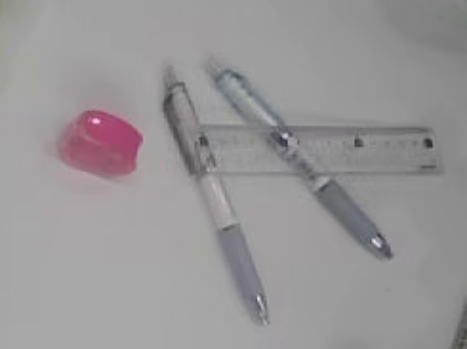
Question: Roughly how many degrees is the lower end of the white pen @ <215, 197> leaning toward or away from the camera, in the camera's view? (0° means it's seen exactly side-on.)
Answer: Toward the camera by 8 deg.

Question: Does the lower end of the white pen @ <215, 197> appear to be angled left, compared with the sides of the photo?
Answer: No.

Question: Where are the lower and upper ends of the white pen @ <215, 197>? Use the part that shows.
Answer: <267, 323> and <162, 69>

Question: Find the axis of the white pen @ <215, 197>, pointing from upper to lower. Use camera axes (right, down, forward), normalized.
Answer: [0.39, 0.91, -0.14]

